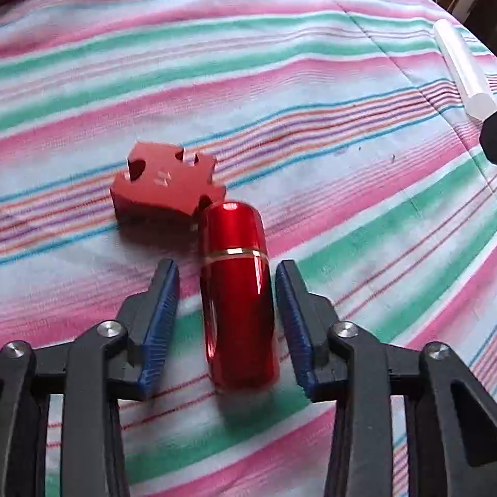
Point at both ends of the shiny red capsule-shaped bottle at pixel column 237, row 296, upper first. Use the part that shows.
column 231, row 201 and column 242, row 390
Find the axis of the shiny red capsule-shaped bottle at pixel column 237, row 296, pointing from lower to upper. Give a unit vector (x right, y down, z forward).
x=-0.08, y=-0.95, z=0.30
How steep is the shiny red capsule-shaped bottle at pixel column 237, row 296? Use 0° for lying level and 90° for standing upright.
1°
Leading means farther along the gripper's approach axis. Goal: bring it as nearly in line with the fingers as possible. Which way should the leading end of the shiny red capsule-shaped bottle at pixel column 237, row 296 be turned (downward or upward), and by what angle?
Turn it 45° downward
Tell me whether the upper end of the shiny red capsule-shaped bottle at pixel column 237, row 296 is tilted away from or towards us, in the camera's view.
Away from us
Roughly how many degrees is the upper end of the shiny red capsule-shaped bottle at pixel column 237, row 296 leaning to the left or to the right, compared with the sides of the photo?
3° to the left
